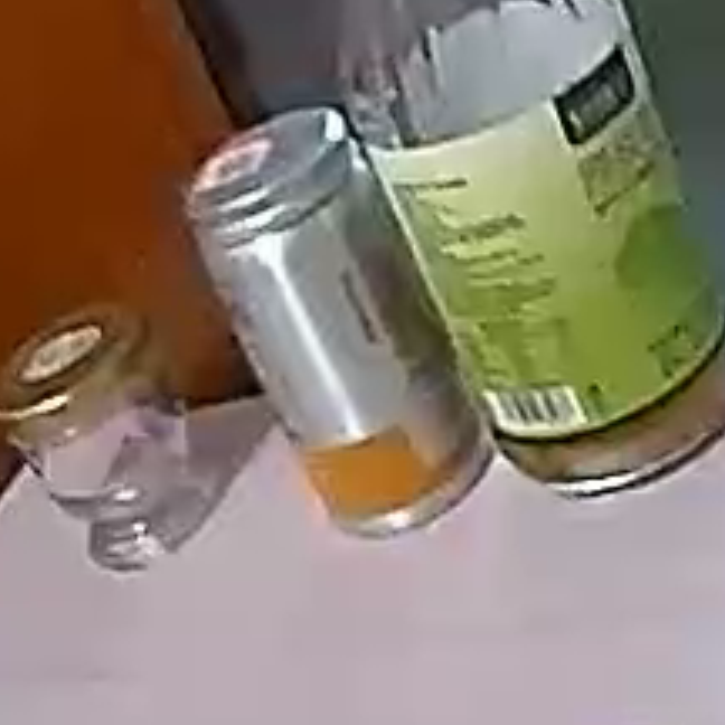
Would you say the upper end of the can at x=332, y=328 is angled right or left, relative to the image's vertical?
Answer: Left
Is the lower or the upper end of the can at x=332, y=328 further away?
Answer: The lower end
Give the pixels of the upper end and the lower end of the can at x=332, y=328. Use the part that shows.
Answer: x=252, y=126 and x=418, y=528
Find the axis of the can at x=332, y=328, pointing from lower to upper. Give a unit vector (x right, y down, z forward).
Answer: (-0.38, -0.83, -0.41)
